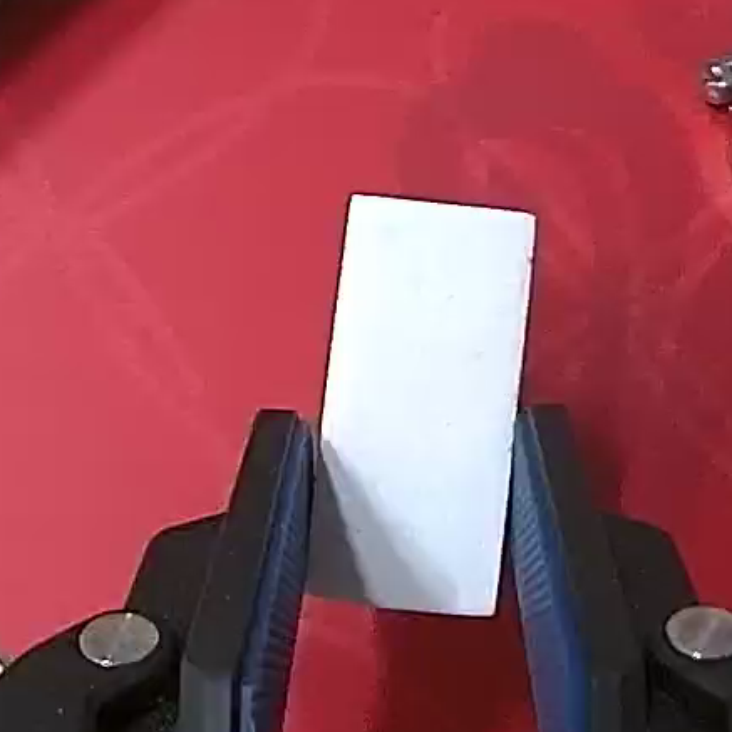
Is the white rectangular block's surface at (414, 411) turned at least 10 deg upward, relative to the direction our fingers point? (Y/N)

Y

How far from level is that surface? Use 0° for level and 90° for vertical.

13 deg

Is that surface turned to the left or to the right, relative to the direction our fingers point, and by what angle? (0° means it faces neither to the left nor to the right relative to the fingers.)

0 deg

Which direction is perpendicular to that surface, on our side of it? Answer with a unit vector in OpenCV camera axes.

[-0.02, -0.03, -1.00]

